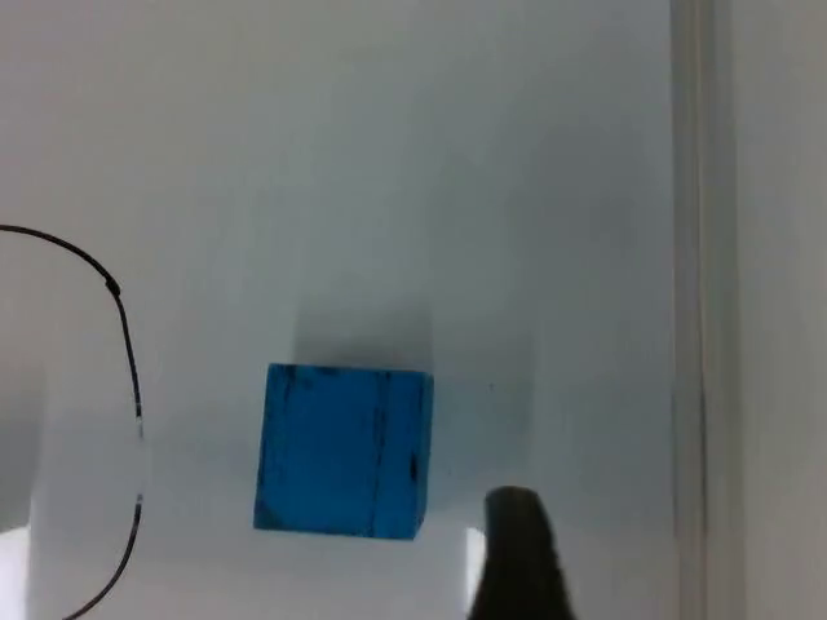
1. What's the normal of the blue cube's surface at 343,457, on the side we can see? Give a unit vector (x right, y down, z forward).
x=-0.06, y=-0.17, z=-0.98
